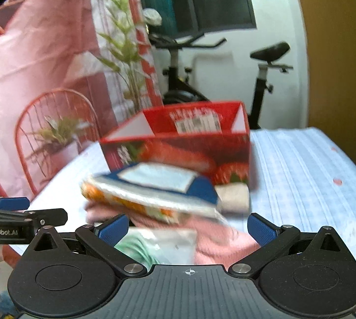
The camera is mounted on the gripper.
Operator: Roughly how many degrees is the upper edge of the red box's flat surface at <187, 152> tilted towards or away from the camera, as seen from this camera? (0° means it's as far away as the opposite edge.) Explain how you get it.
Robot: Normal (right, down, forward): x=-0.28, y=0.51, z=-0.81
Result: Towards the camera by 30 degrees.
